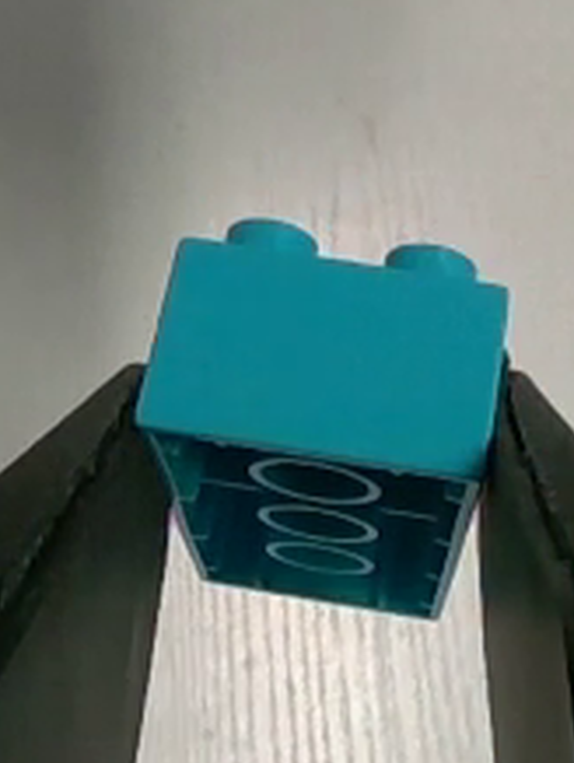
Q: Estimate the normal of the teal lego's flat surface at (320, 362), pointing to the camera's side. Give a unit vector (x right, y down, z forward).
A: x=-0.02, y=-0.27, z=-0.96
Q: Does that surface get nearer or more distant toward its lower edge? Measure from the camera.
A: nearer
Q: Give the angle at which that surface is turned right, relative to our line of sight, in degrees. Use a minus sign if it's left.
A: 0
